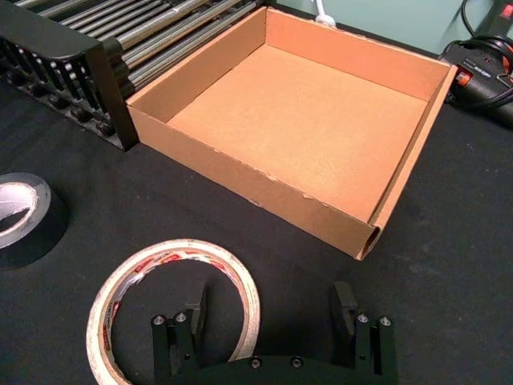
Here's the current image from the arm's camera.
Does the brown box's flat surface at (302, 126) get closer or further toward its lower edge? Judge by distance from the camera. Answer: closer
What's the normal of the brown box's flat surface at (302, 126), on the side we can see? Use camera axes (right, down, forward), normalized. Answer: (0.01, -0.60, -0.80)
